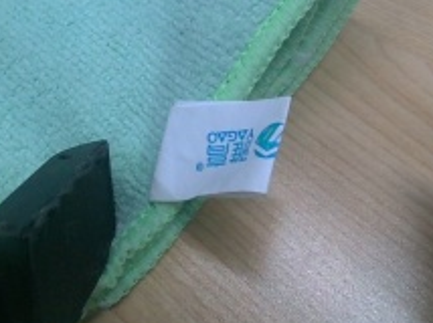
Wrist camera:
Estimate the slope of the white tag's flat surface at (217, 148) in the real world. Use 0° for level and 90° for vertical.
28°.
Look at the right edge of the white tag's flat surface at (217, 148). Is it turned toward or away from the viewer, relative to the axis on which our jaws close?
Toward.
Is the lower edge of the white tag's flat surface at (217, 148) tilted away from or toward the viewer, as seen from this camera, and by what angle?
2° toward.
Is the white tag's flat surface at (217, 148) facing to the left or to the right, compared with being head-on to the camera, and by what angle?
16° left.
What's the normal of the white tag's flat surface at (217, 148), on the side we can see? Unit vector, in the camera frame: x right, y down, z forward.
x=-0.28, y=-0.01, z=-0.96
